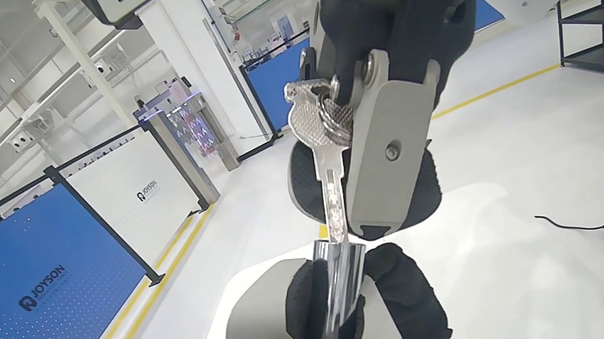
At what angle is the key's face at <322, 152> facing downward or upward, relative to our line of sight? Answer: Up by 16 deg.
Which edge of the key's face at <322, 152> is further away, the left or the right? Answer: Left.
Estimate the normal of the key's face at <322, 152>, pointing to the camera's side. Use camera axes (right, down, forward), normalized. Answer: x=-0.21, y=-0.22, z=-0.95
